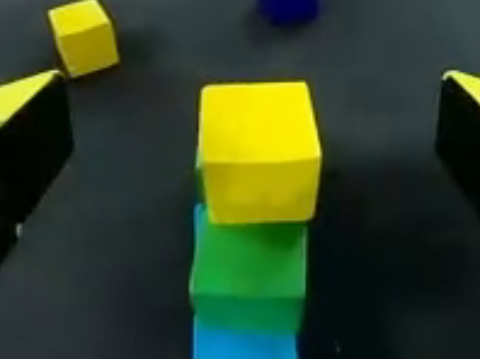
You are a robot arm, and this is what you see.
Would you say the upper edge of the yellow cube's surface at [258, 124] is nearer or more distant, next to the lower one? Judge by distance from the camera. More distant
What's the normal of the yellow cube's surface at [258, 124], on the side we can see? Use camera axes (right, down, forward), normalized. (-0.04, -0.61, -0.79)
